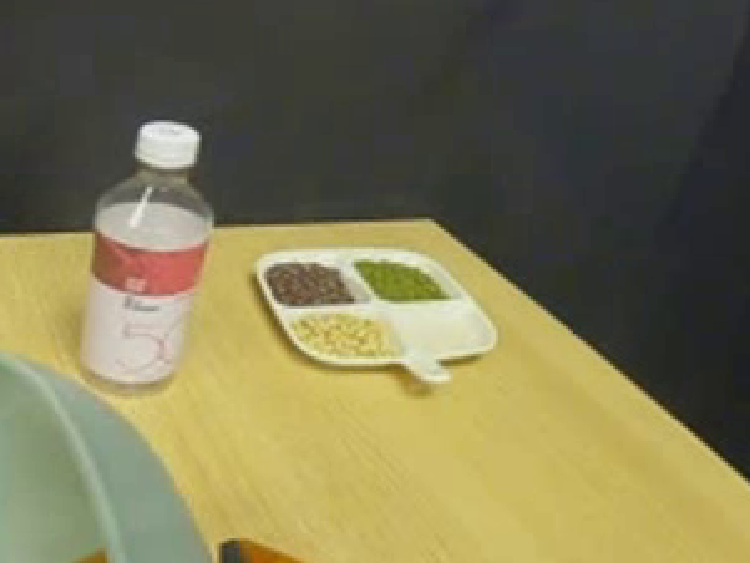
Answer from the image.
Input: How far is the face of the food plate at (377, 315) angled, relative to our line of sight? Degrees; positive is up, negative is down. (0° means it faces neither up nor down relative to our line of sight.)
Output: 56
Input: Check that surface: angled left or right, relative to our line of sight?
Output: Right.
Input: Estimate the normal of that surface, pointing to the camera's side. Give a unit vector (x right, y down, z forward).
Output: x=0.23, y=-0.83, z=-0.51
